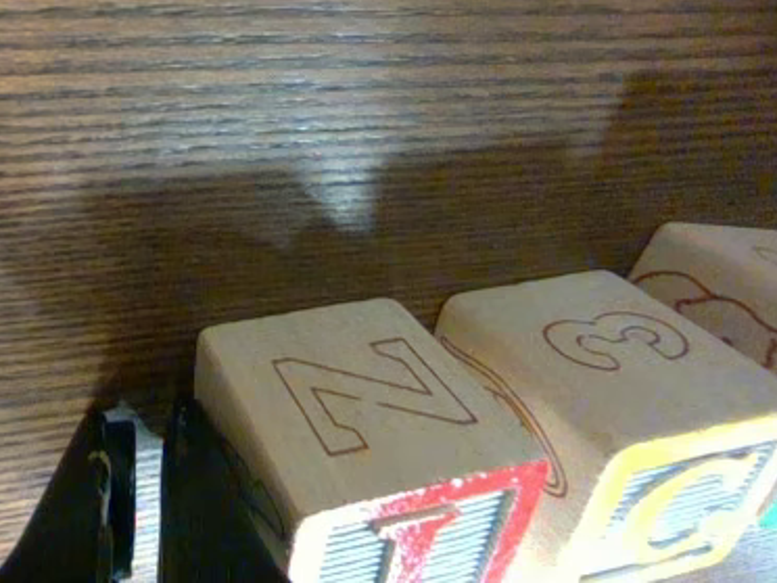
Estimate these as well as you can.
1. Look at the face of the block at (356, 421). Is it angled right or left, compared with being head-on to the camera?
right
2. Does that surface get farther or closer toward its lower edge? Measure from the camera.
closer
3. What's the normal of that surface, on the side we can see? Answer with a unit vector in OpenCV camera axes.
(0.26, -0.78, -0.57)
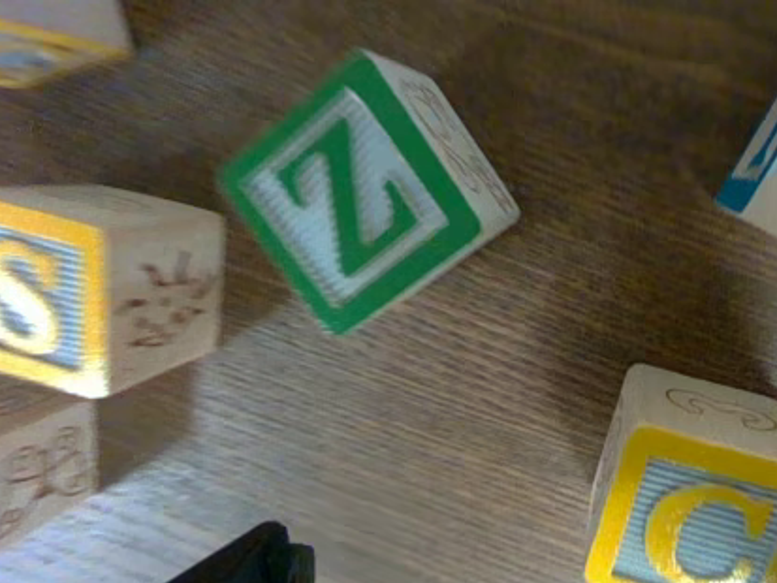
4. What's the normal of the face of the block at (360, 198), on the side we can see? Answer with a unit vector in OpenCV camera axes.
(-0.36, 0.20, -0.91)
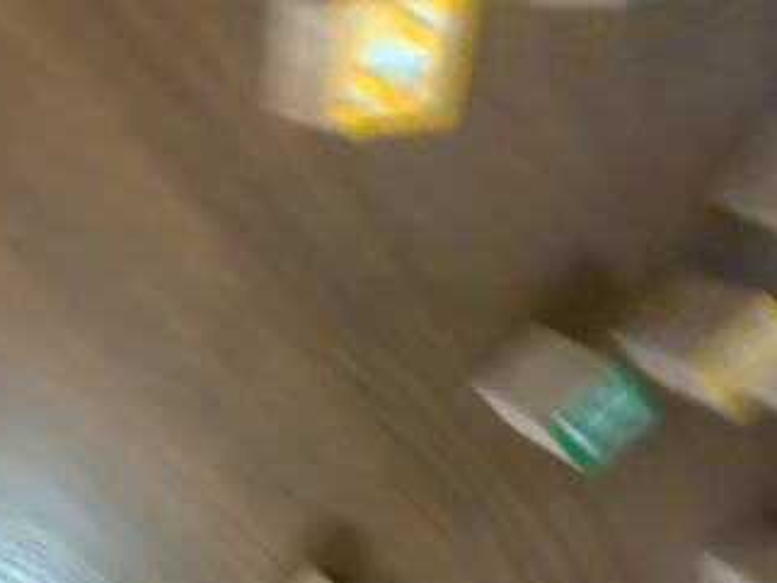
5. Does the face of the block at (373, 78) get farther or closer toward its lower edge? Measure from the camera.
farther
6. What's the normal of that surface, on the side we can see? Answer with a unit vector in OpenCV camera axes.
(0.55, 0.37, -0.75)
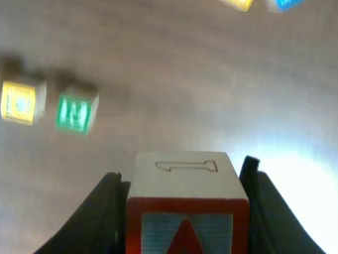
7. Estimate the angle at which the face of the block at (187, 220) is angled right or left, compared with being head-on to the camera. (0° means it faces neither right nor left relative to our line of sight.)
3 deg right
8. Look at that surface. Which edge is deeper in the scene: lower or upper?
the lower edge
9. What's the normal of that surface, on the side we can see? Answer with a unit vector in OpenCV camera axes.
(0.00, 0.16, -0.99)
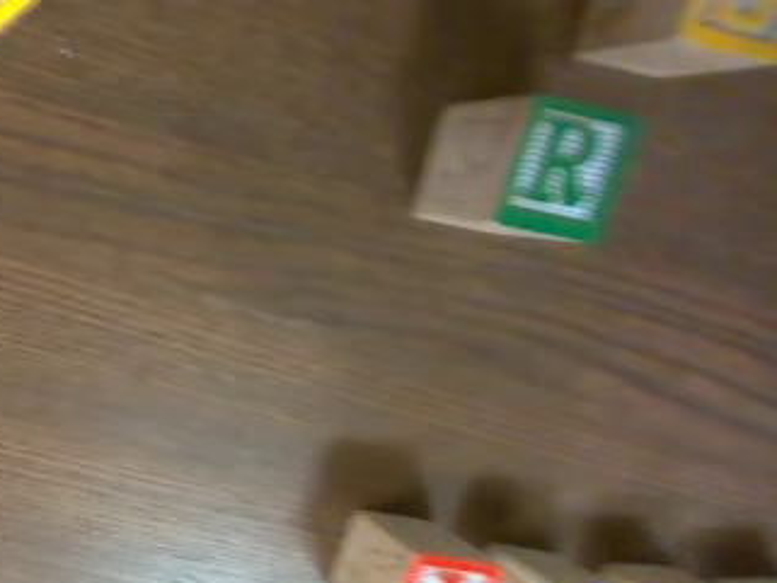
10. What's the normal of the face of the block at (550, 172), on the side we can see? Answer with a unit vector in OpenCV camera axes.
(0.53, 0.17, -0.83)
